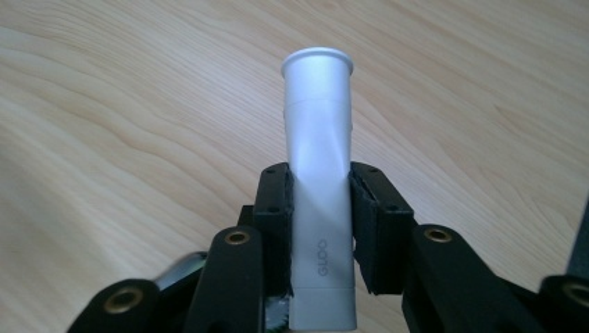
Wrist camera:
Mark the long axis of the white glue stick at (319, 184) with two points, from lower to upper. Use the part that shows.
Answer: (324, 329) and (314, 47)
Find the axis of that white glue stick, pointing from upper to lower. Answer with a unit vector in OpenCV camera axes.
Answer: x=0.02, y=0.99, z=-0.16
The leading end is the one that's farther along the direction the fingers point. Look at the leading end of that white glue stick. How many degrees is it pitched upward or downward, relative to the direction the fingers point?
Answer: 63 degrees upward
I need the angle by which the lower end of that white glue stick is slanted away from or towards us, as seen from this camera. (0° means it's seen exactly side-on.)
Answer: 7 degrees towards us
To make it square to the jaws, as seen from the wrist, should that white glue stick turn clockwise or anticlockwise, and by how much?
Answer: turn it 2 degrees clockwise
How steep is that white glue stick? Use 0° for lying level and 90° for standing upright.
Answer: 11 degrees
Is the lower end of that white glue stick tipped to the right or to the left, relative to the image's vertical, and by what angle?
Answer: 2 degrees to the right
